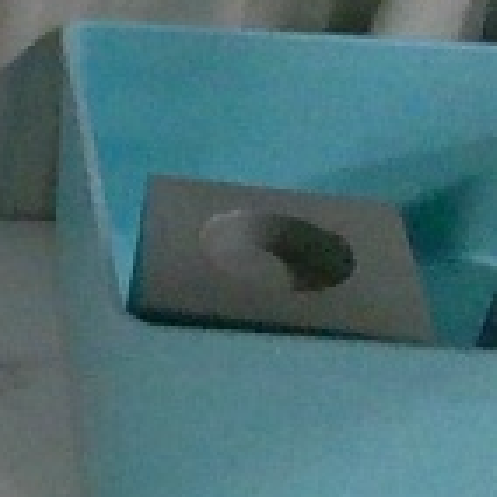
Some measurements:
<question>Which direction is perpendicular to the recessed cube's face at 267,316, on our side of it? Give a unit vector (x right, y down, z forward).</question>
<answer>(0.14, -0.80, -0.58)</answer>
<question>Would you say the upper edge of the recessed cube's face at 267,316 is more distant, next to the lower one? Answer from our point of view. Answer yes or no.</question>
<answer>yes</answer>
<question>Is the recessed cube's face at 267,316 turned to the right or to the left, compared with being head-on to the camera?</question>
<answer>right</answer>
